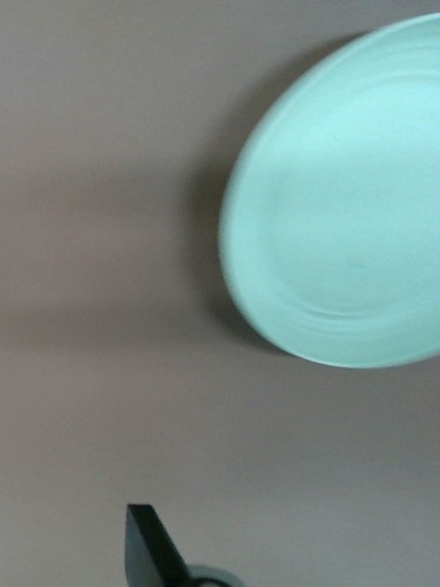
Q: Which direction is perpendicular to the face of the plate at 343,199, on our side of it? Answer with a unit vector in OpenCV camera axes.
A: (0.35, 0.33, -0.88)
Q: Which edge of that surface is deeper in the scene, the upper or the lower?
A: lower
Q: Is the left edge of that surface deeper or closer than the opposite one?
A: closer
